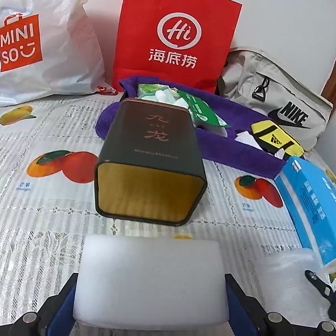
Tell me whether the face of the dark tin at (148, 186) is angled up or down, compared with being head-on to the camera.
down
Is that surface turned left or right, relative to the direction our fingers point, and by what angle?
left by 3°
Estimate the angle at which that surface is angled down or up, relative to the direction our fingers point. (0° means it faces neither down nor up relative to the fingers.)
down by 40°
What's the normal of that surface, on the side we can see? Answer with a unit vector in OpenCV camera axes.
[0.02, 0.63, -0.77]
